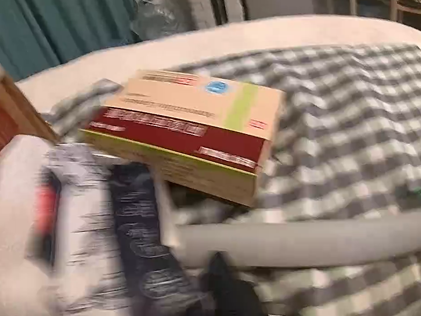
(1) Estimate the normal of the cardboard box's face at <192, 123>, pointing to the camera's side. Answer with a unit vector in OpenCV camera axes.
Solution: (-0.03, -0.69, -0.72)
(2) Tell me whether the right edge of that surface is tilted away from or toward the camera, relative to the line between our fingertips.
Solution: Toward the camera.
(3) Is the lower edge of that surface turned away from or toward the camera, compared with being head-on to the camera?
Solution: Toward the camera.
